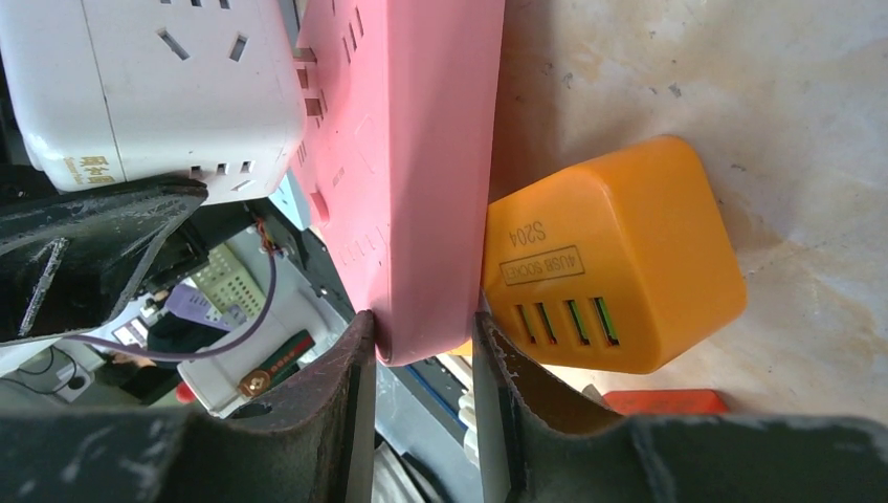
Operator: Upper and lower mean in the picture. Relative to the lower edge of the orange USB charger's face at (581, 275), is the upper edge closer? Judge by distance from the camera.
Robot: yes
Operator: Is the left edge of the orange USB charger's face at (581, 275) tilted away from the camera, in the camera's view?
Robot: yes
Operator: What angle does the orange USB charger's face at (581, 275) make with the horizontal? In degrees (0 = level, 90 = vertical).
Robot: 17 degrees
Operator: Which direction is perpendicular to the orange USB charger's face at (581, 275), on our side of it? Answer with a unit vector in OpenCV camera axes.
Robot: (-0.82, 0.30, -0.49)
